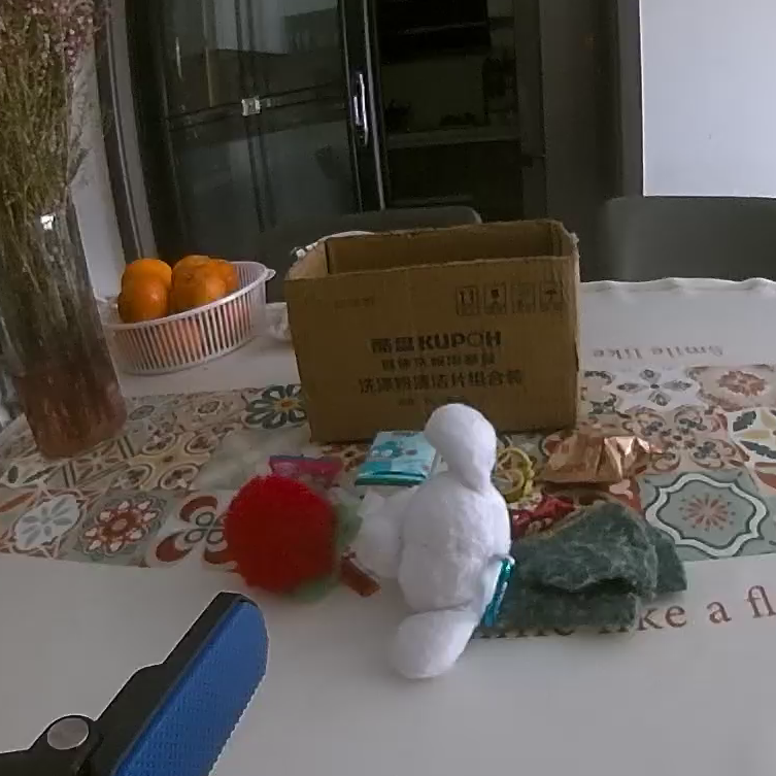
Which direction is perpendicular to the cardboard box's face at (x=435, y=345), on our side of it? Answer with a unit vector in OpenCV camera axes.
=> x=-0.14, y=0.46, z=-0.87
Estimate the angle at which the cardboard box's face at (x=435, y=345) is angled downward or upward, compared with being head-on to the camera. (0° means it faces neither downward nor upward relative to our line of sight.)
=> Downward by 24 degrees
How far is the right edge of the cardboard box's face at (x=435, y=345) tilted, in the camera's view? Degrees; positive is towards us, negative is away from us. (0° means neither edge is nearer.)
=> 5
